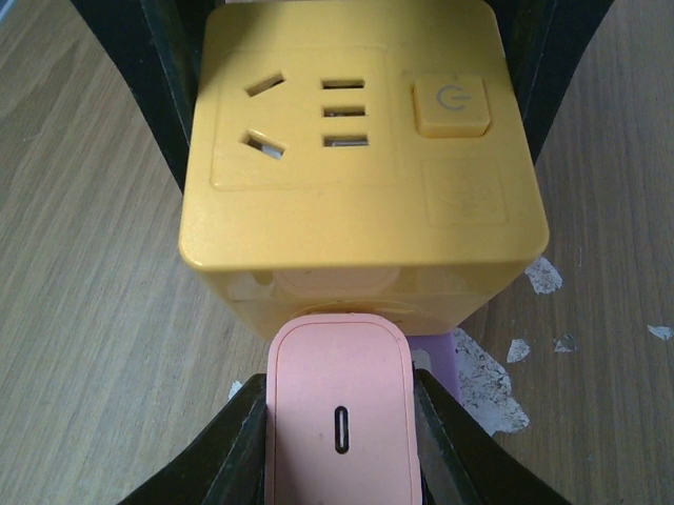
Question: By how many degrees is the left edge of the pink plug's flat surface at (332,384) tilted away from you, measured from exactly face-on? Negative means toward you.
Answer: 1

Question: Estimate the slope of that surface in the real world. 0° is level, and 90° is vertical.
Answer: 2 deg.

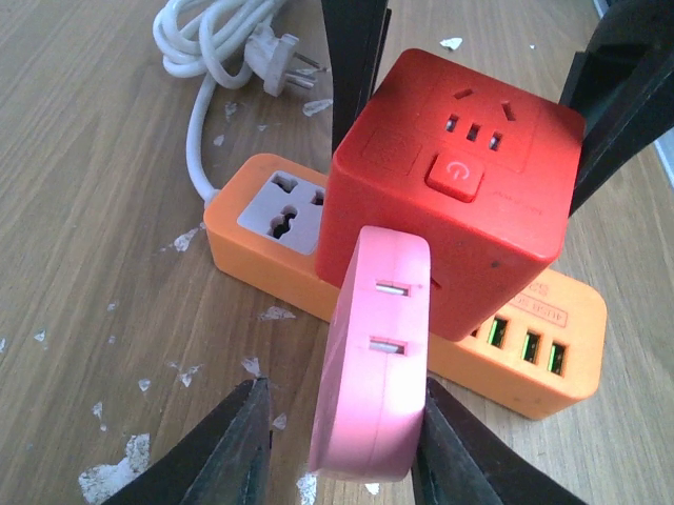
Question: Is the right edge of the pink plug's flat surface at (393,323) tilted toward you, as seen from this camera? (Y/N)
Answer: N

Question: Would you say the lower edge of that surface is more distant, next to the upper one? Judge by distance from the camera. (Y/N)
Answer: N

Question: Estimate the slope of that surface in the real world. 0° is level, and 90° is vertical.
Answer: 3 deg.

